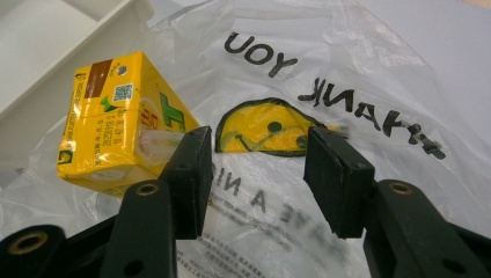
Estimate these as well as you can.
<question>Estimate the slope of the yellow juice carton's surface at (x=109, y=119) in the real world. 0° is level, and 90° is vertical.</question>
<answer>1°.</answer>
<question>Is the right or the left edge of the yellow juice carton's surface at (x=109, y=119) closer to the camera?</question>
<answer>Right.</answer>
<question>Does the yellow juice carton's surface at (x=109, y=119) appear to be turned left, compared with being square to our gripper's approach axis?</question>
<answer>Yes.</answer>
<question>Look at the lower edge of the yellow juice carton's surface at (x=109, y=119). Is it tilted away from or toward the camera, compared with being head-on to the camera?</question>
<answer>Toward.</answer>
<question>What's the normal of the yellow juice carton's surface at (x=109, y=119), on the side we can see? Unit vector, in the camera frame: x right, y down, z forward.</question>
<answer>[-0.15, -0.40, -0.90]</answer>
